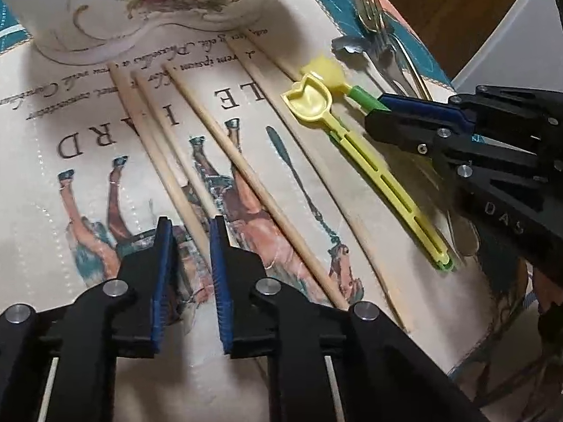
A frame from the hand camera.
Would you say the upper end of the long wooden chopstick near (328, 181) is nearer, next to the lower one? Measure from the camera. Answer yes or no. no
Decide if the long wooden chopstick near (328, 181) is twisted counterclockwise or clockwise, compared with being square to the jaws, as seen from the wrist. counterclockwise
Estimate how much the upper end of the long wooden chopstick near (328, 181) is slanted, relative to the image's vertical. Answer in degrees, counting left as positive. 32
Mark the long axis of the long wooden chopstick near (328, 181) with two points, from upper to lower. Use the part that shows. (228, 40) and (407, 331)
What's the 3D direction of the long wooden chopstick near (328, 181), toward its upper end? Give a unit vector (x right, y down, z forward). x=-0.50, y=-0.86, z=0.10
